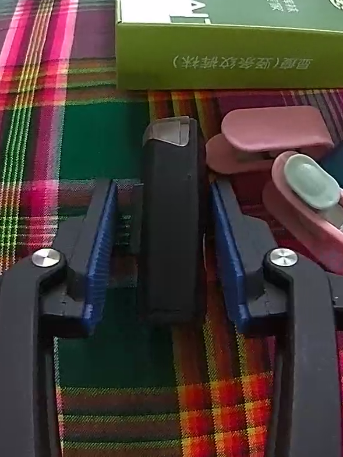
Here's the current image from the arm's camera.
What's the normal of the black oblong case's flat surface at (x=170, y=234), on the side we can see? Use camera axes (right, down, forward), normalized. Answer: x=0.01, y=-0.28, z=-0.96
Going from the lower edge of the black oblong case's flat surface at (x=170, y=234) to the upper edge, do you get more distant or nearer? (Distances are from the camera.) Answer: more distant
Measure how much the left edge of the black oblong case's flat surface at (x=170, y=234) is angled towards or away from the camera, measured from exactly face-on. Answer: towards the camera by 1 degree
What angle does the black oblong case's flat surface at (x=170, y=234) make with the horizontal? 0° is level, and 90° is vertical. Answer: 4 degrees
